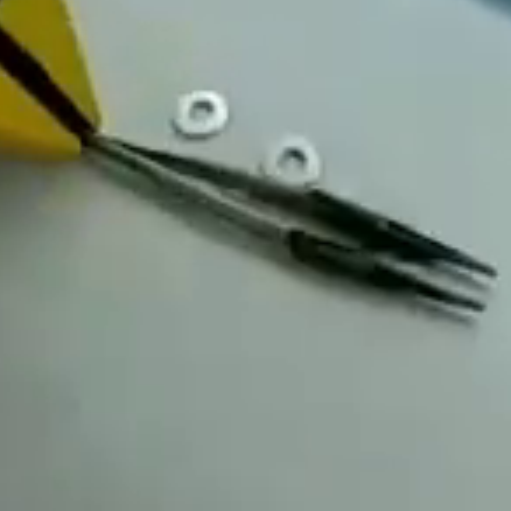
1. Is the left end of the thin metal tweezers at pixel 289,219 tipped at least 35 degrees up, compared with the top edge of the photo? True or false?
False
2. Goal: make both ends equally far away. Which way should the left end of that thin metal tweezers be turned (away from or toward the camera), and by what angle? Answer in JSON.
{"turn": "toward", "degrees": 18}
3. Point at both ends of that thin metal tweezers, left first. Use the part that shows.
90,143 and 489,292
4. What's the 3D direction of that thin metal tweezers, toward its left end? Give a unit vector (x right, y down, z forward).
[-0.89, -0.35, 0.31]
